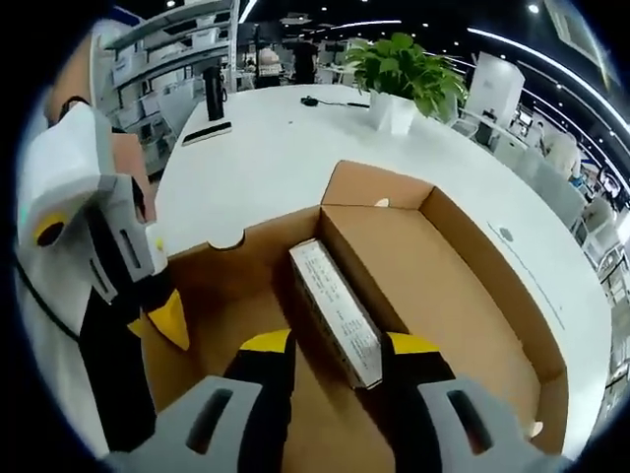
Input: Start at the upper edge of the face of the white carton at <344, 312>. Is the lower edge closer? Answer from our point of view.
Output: yes
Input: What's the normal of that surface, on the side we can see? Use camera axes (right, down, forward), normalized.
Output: x=-0.03, y=-0.64, z=-0.77
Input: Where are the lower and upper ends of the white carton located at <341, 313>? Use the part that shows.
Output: <379, 383> and <304, 242>
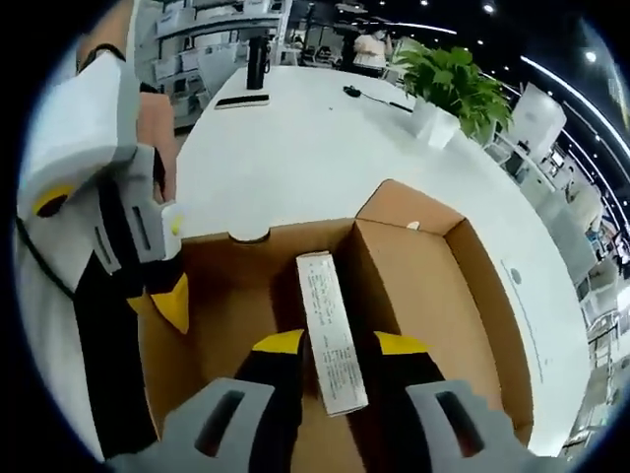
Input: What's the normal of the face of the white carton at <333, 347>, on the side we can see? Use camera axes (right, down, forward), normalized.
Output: x=0.14, y=-0.61, z=-0.78
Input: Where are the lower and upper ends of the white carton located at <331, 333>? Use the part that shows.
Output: <350, 412> and <313, 252>
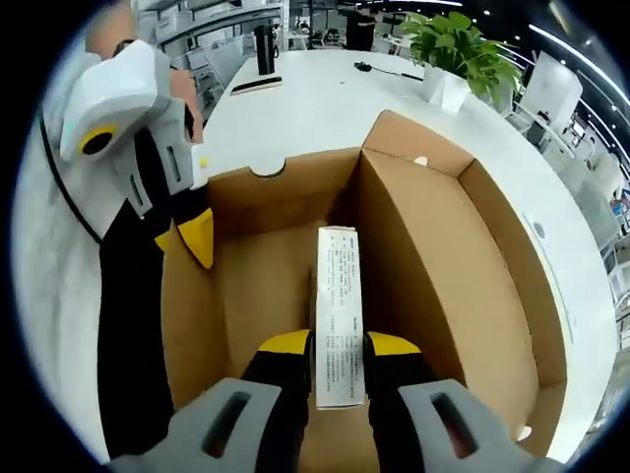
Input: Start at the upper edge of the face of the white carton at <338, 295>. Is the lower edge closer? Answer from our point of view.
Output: yes
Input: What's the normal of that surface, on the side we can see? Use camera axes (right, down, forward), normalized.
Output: x=0.12, y=-0.53, z=-0.84
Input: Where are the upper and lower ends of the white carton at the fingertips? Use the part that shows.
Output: <338, 226> and <339, 408>
